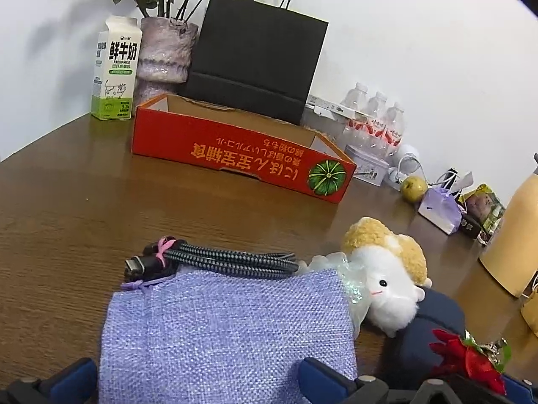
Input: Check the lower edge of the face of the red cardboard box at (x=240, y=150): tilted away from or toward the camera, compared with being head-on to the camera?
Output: Away.
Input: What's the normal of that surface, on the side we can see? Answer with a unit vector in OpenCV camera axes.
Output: x=0.10, y=0.46, z=-0.88
